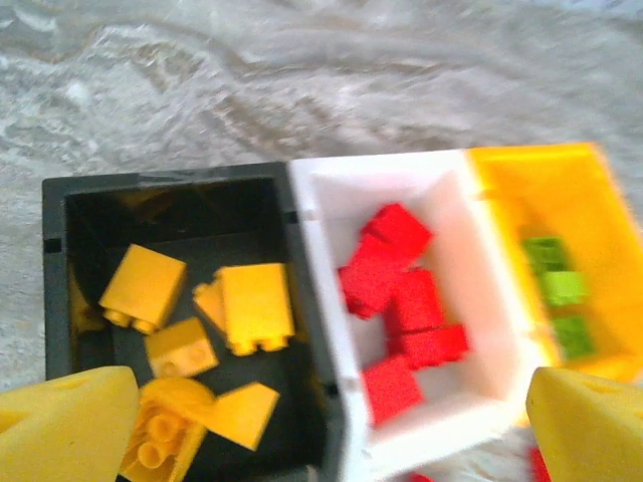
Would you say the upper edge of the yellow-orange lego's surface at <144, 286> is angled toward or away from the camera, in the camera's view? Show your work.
Normal (right, down, forward): [0.27, -0.34, -0.90]
Result: Away
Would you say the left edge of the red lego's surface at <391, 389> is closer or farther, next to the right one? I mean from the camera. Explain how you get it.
Normal (right, down, forward): [0.27, -0.32, -0.91]
Result: Closer
